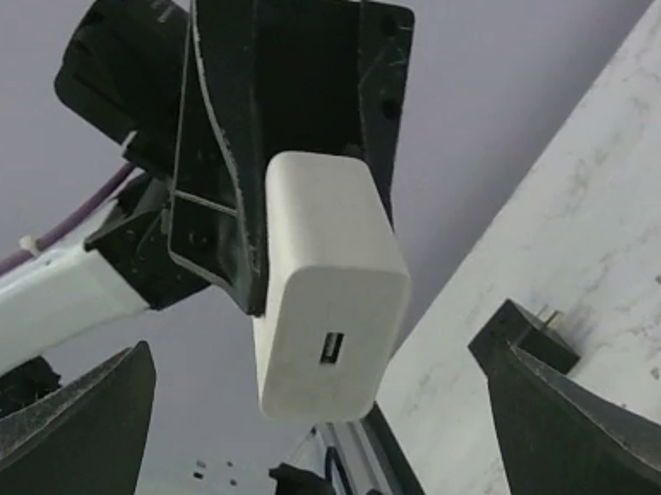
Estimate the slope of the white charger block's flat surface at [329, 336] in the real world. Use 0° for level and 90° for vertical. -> 83 degrees
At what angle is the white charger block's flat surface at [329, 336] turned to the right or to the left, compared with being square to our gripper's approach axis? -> 7 degrees to the right
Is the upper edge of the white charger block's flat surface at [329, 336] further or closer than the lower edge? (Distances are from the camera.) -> closer
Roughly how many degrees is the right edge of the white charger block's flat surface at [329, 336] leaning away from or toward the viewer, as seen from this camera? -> 10 degrees away from the viewer
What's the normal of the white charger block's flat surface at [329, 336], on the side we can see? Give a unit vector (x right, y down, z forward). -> (0.13, 0.52, -0.85)
